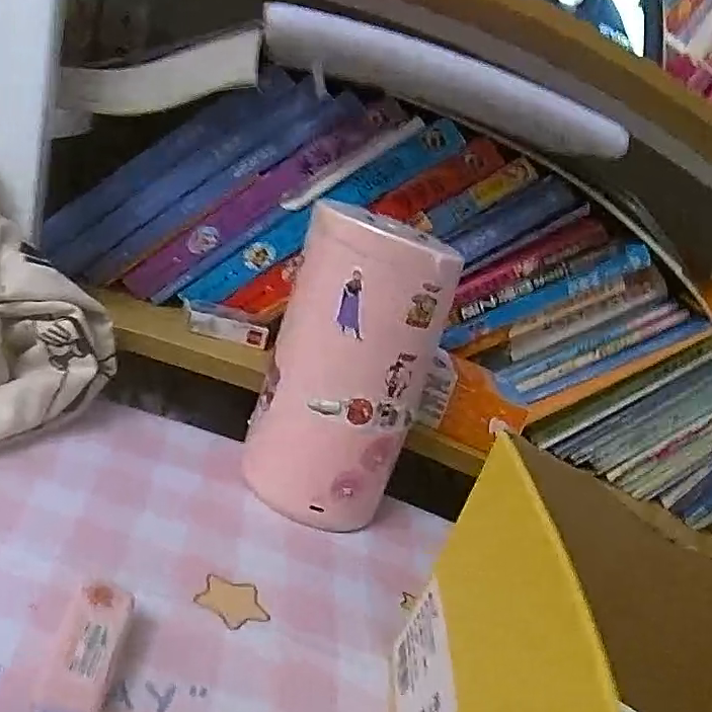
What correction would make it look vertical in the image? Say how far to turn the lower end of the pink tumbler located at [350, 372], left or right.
Turn it right by 16°.

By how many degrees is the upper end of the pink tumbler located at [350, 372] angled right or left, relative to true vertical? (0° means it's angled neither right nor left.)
Left by 2°.

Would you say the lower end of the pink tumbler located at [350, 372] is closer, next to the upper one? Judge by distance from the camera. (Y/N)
N

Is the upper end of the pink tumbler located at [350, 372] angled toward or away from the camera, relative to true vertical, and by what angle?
Away by 2°.

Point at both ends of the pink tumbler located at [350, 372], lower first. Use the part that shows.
[300, 524] and [390, 218]

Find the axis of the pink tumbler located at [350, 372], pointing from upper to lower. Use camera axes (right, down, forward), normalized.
(-0.31, 0.92, 0.26)

